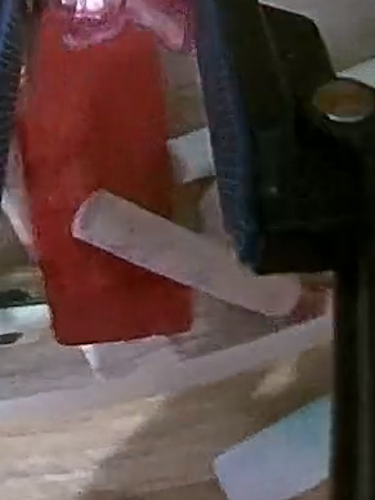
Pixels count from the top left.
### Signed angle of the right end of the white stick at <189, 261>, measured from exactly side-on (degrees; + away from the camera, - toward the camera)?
32

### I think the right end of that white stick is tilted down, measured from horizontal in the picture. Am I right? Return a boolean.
True

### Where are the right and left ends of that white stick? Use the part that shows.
<299, 309> and <82, 206>

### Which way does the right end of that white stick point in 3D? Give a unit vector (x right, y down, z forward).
[0.76, 0.41, 0.51]

